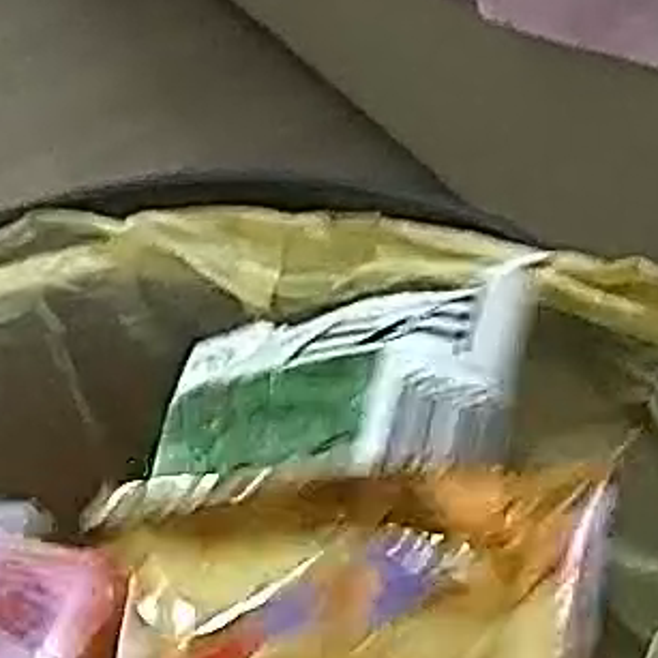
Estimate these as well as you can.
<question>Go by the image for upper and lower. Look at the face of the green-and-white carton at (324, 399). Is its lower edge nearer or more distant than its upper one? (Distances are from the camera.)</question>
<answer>Nearer.</answer>
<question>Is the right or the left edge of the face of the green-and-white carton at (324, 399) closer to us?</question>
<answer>Right.</answer>
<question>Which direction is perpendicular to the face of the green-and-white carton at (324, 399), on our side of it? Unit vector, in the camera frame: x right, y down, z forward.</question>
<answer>x=-0.44, y=-0.62, z=-0.65</answer>
